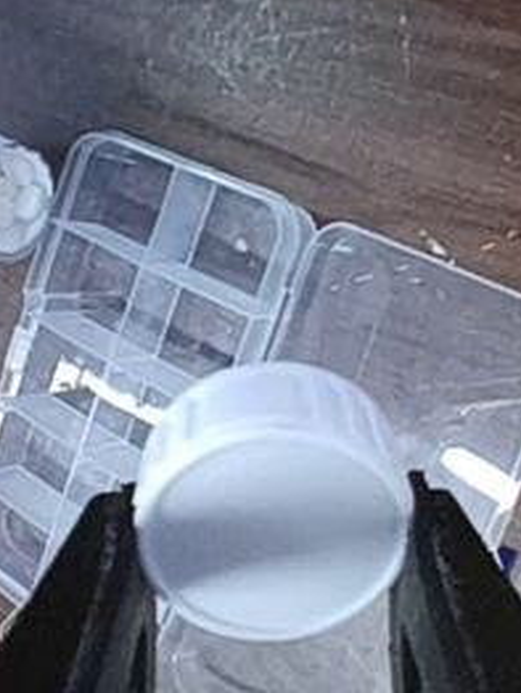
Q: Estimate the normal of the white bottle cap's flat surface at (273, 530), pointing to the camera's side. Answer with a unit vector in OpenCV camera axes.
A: x=0.02, y=0.41, z=-0.91
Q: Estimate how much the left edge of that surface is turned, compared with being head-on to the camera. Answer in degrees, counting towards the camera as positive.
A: 2
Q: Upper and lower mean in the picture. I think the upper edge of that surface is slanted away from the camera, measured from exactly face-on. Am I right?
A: No
